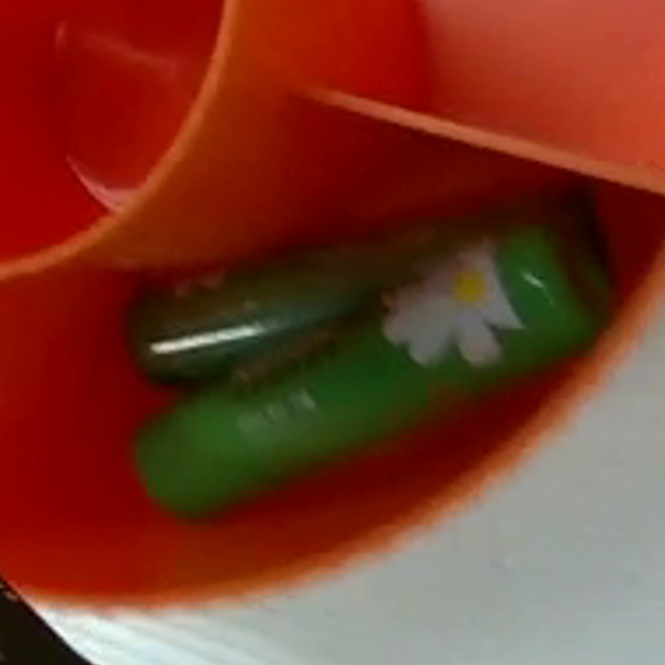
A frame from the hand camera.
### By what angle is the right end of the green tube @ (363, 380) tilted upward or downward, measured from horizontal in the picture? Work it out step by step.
Ends: right (602, 257); left (148, 491)
Result: 27 degrees up

